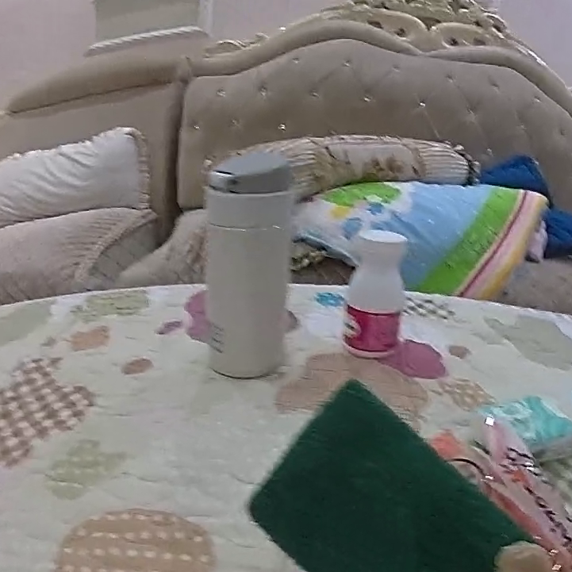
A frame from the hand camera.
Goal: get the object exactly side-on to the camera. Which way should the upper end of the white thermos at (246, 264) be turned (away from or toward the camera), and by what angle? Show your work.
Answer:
Ends: upper (250, 151); lower (246, 379)
Axis, lower to upper (right, down, forward): x=0.04, y=-0.92, z=-0.39
Result: Turn it away from the camera by 22°.
